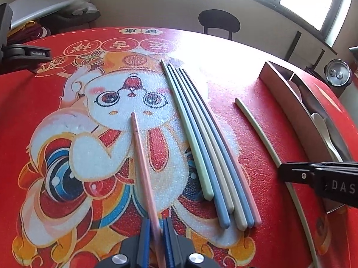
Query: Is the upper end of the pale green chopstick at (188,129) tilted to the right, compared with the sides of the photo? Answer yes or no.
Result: No
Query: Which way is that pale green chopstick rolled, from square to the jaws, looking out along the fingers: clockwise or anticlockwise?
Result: Anticlockwise
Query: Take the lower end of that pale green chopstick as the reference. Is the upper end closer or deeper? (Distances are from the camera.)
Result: Deeper
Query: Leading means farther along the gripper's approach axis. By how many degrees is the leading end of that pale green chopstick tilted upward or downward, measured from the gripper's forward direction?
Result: 47 deg up
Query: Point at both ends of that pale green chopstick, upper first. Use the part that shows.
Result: (161,60) and (210,200)
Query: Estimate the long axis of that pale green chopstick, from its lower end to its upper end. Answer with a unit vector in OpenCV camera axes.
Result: (-0.21, -0.74, 0.63)
